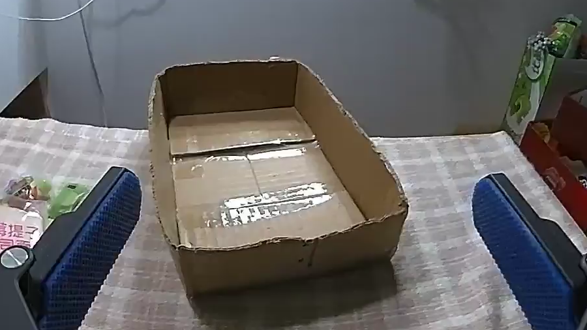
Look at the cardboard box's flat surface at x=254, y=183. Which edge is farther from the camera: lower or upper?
upper
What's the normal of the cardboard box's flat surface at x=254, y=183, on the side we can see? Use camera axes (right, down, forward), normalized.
(0.05, -0.77, -0.64)
